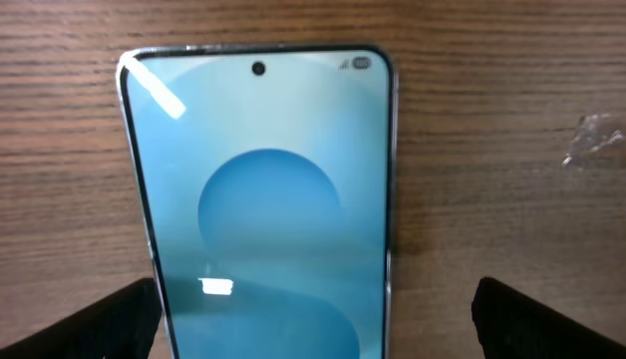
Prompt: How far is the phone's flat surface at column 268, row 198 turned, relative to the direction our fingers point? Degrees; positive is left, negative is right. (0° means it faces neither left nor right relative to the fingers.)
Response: -5

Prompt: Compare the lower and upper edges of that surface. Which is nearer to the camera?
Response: the upper edge

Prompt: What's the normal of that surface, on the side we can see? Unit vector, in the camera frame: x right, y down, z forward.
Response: [0.07, 0.26, -0.96]

